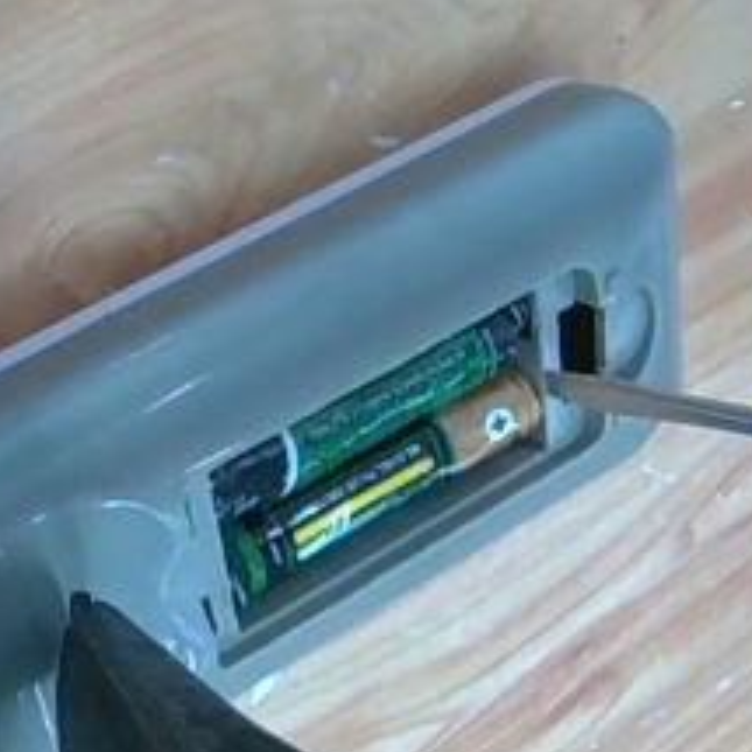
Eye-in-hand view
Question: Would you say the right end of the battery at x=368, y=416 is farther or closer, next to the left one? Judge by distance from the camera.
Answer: farther

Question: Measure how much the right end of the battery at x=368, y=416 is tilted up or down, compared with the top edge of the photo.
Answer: up by 30 degrees

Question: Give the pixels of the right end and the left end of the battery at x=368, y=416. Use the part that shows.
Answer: x=534, y=321 and x=212, y=506

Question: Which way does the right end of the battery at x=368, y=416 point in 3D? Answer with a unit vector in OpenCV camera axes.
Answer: x=0.74, y=-0.44, z=0.51

